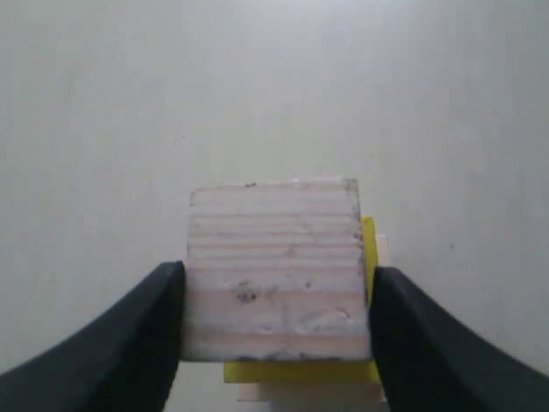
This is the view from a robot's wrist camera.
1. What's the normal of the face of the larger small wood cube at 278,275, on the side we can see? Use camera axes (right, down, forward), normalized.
x=-0.19, y=-0.29, z=-0.94
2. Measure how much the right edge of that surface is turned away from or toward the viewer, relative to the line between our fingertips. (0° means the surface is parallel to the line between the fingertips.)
10° toward the viewer
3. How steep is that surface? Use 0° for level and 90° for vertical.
2°
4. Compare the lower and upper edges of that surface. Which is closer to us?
the lower edge
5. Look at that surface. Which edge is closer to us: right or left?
the right edge
